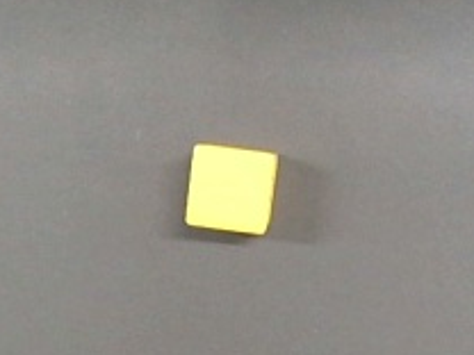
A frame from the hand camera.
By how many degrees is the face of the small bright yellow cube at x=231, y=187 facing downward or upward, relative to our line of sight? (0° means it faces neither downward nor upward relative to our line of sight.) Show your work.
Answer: Normal (right, down, forward): (-0.04, -0.01, -1.00)
Result: 0°
